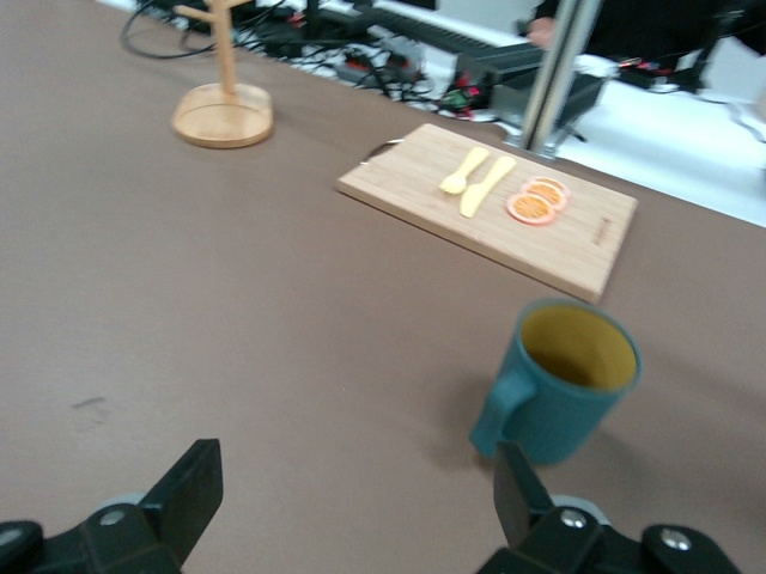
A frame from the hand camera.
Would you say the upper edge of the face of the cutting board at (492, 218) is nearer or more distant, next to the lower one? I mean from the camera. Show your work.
Normal (right, down, forward): x=0.10, y=-0.72, z=-0.68
Result: More distant

